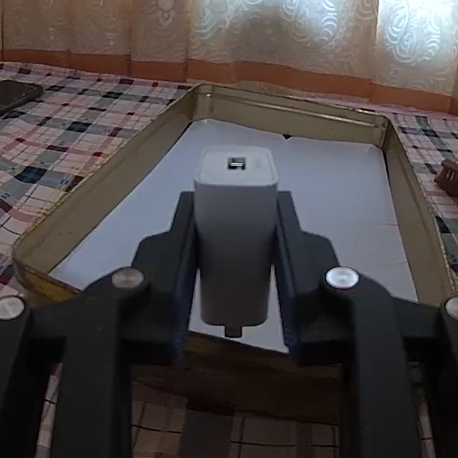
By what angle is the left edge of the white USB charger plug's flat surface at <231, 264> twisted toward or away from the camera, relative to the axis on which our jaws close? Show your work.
Normal (right, down, forward): [-0.02, 0.50, -0.87]
Line between the fingertips: [1.00, 0.00, 0.00]
Result: Away by 1°.

